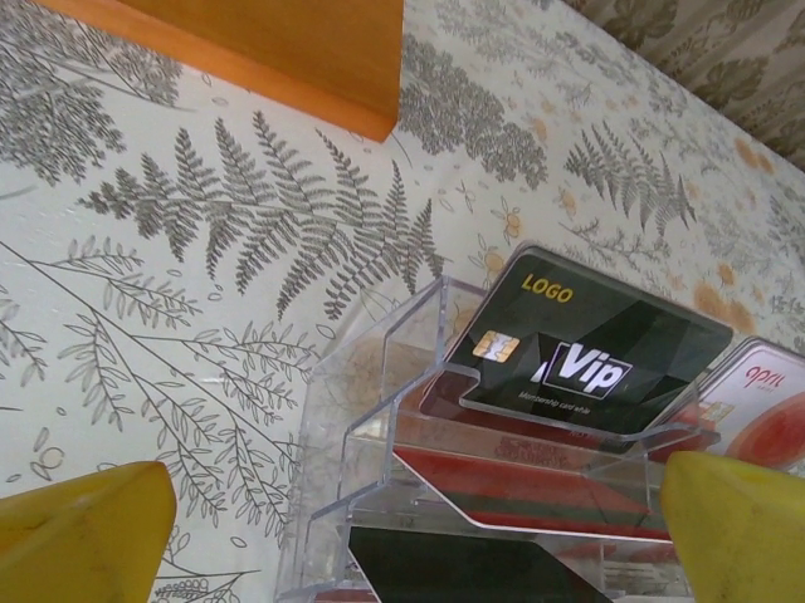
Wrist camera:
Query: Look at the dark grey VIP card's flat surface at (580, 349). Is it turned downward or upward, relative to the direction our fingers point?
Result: Downward.
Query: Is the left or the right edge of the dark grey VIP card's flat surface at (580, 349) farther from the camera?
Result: The right edge.
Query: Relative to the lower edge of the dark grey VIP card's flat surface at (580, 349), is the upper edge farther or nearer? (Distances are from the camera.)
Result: Nearer.
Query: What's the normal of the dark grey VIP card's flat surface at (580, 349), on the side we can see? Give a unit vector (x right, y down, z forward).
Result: (0.18, 0.57, -0.80)
